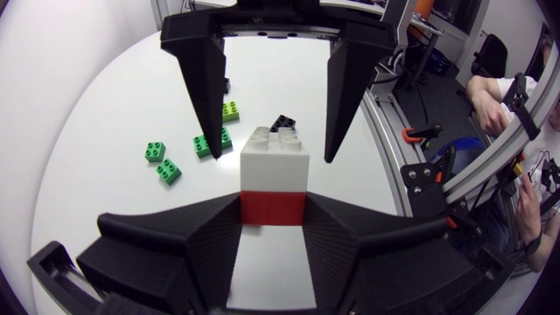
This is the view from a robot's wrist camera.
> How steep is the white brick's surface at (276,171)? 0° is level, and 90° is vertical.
51 deg
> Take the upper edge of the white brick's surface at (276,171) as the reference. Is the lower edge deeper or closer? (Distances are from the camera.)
deeper
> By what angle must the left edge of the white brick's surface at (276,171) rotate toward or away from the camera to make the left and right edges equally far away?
turn it 1 deg away from the camera
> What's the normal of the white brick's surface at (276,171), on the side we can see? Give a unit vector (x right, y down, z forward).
x=0.04, y=0.35, z=-0.94
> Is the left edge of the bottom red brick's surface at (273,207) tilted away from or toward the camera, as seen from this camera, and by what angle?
2 deg toward
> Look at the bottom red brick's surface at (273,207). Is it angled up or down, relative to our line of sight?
down
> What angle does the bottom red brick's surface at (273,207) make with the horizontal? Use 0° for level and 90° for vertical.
48 deg
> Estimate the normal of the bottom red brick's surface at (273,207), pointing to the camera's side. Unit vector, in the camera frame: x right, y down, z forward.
x=0.06, y=0.30, z=-0.95
